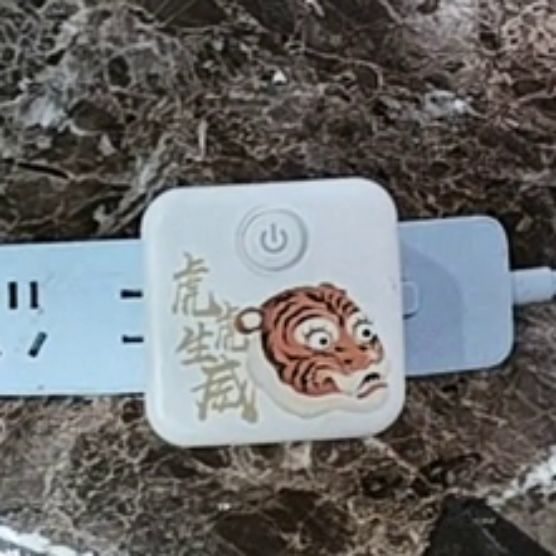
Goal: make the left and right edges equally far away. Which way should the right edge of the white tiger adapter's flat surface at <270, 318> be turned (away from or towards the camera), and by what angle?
Turn it 4 degrees towards the camera
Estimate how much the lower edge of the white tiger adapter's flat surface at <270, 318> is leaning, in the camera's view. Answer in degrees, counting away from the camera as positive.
0
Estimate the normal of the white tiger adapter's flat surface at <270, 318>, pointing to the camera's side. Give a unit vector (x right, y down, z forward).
[0.07, -0.05, -1.00]
